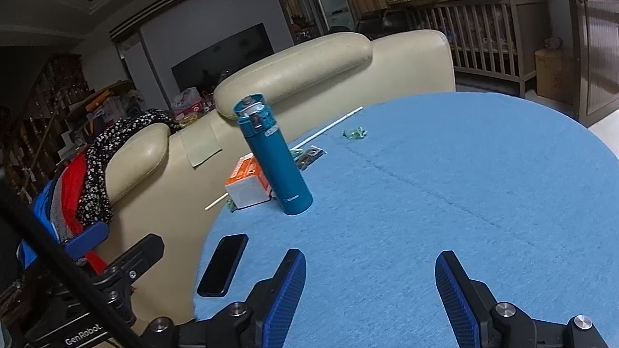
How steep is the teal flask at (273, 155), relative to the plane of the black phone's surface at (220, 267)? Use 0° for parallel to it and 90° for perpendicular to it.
89 degrees
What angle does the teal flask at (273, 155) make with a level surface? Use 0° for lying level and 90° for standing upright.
89 degrees
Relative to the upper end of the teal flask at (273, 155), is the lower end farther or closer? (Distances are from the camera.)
Farther
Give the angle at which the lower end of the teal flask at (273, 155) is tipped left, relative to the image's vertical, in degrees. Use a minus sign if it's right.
-25
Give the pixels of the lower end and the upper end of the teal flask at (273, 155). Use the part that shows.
(302, 212) and (247, 96)
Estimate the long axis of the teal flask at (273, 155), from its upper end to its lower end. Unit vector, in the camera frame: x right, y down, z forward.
[0.36, 0.81, 0.46]
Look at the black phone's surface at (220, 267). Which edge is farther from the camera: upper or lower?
Upper
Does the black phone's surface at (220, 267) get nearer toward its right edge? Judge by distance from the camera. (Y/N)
Y
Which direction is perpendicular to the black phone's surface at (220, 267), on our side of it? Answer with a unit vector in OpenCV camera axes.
[-0.38, -0.80, -0.47]
